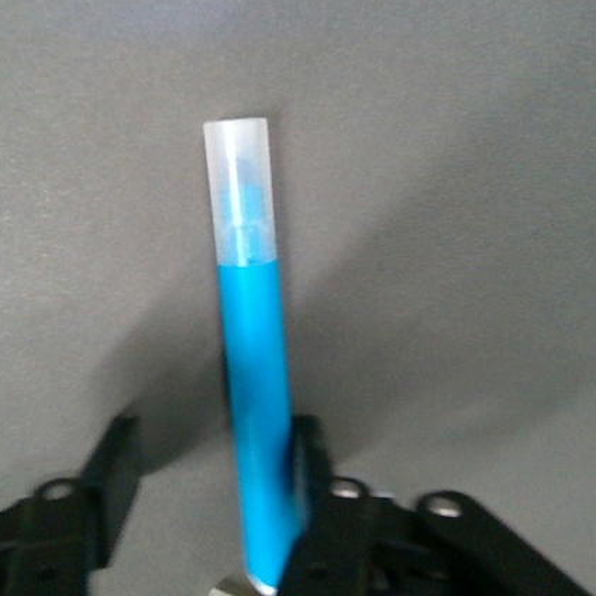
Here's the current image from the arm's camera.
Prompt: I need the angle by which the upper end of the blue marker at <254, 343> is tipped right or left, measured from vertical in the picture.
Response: 5° left

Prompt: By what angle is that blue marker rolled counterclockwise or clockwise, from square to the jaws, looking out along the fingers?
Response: 4° counterclockwise

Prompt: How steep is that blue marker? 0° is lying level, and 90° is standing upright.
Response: 2°

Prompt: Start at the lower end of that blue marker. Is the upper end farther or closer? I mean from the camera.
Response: closer

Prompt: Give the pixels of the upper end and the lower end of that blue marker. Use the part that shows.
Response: <235, 119> and <274, 595>

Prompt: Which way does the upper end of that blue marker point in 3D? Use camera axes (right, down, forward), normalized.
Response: (-0.06, -0.97, -0.24)

